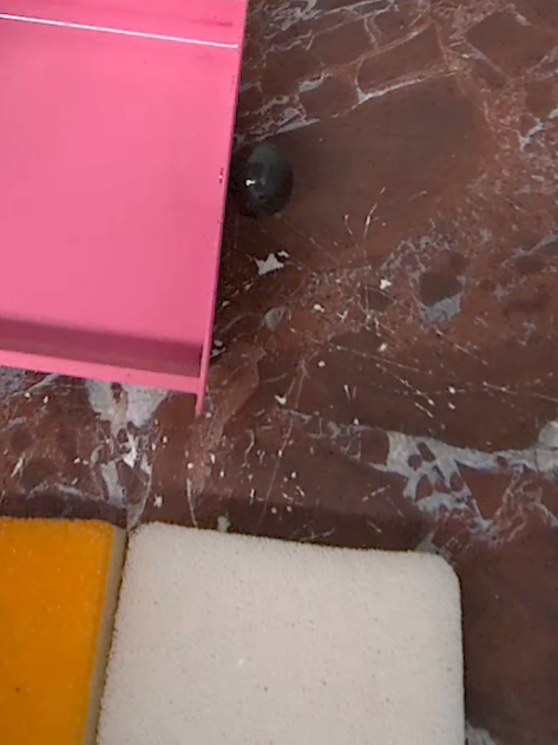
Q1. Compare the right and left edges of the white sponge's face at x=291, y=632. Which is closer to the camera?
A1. right

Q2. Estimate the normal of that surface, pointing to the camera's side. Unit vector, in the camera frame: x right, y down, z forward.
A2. [-0.23, -0.30, -0.93]

